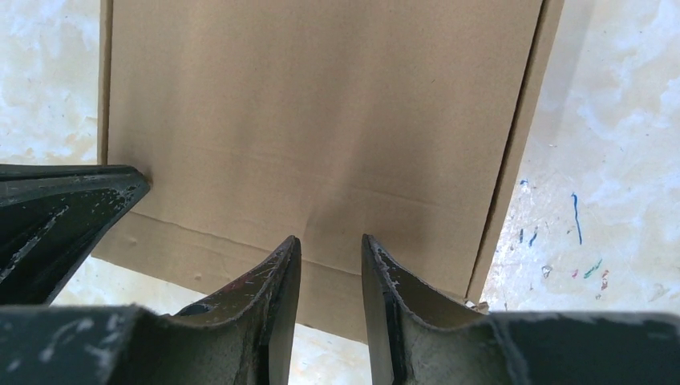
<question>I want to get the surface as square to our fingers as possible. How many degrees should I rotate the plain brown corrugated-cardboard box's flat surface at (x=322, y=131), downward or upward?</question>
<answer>Turn it 42 deg down</answer>
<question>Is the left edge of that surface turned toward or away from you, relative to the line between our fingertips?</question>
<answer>Away</answer>
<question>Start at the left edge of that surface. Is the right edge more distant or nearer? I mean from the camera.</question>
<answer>Nearer</answer>
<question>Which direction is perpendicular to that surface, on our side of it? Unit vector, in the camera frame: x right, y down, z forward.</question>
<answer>(-0.23, 0.13, -0.96)</answer>
